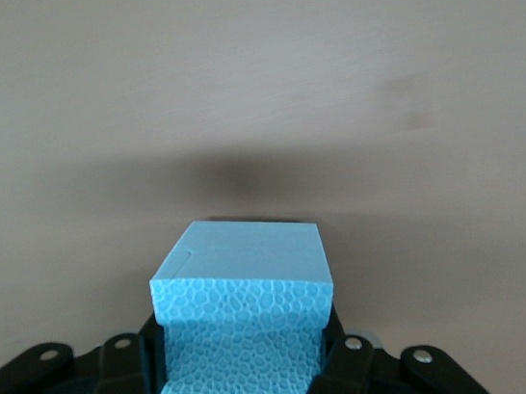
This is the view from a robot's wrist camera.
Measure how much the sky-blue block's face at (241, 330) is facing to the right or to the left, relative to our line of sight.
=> Left by 3°
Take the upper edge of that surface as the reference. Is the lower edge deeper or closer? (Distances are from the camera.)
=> Deeper
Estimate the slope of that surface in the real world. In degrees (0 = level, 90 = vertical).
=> 1°
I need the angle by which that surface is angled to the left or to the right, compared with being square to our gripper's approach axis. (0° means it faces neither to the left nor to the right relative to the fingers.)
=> Right by 1°
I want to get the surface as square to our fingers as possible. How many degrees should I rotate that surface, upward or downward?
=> Turn it up by 3°
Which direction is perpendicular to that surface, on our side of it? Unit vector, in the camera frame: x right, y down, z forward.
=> (0.00, 0.22, -0.97)
